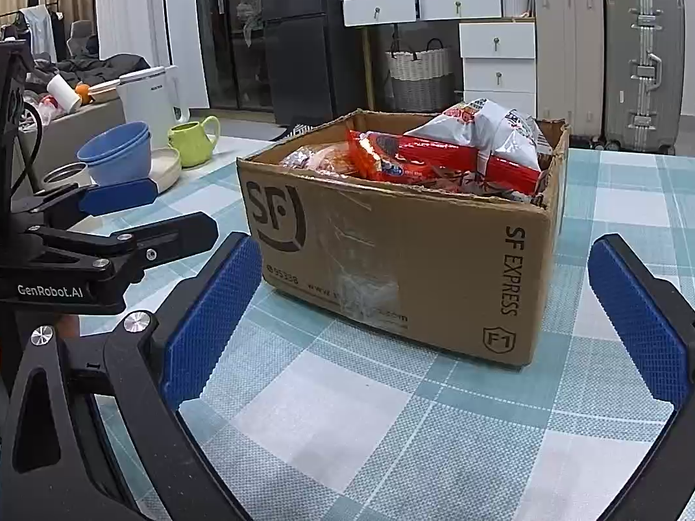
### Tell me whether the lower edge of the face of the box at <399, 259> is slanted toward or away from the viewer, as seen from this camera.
away

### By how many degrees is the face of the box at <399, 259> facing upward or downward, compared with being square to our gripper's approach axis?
3 deg down

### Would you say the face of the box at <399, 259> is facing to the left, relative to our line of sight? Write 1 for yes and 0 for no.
1

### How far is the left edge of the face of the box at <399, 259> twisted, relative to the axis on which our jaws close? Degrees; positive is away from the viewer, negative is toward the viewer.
25

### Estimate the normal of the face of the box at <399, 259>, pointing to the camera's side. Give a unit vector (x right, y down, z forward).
[-0.57, 0.53, -0.63]

